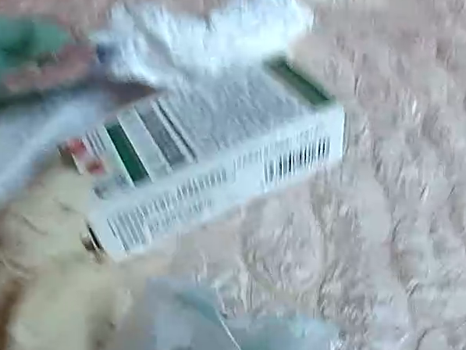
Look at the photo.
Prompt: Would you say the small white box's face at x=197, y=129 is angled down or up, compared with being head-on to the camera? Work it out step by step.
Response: Normal (right, down, forward): [-0.11, -0.69, -0.72]
Result: up

